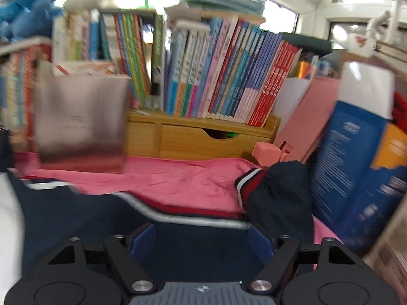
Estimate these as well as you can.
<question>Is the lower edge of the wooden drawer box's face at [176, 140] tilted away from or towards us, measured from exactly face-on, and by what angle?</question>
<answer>14° away</answer>
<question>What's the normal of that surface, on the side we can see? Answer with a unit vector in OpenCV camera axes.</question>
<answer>(0.20, 0.30, -0.93)</answer>
